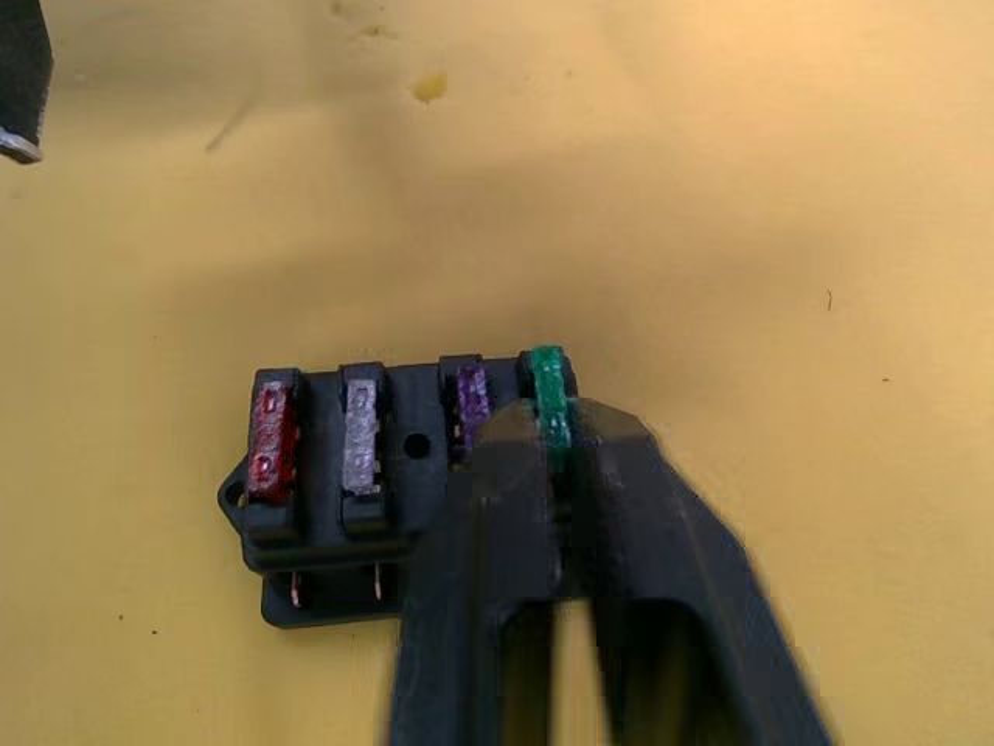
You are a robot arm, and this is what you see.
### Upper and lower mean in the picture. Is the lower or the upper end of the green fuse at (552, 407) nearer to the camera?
The lower end.

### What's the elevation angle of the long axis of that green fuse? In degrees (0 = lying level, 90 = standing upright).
20 degrees.

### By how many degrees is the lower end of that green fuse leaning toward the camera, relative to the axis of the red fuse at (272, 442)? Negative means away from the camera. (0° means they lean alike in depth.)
18

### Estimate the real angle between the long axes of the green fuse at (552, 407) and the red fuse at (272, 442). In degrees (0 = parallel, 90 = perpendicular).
19 degrees.

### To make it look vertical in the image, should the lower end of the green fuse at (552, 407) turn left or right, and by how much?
Turn it 8 degrees left.

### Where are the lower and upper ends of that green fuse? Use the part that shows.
(561, 468) and (543, 346)

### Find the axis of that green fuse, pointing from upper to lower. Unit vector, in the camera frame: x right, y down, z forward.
x=0.04, y=0.69, z=-0.72

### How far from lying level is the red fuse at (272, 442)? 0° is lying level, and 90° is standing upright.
3 degrees.

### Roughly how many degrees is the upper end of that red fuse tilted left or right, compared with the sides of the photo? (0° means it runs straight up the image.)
1 degree left.

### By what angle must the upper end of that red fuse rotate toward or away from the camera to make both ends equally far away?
Turn it 26 degrees toward the camera.

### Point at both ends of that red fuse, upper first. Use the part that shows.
(271, 381) and (273, 505)

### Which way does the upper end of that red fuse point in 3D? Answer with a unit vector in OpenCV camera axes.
x=-0.20, y=-0.85, z=0.49

